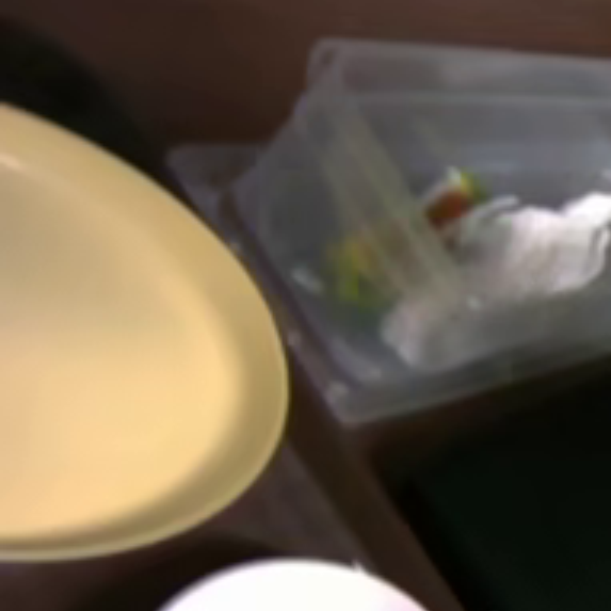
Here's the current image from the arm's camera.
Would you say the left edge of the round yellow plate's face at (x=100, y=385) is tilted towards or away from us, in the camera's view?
Towards us
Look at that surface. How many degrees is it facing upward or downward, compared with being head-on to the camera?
28° upward
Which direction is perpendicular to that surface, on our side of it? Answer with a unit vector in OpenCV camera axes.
[0.47, -0.48, -0.74]
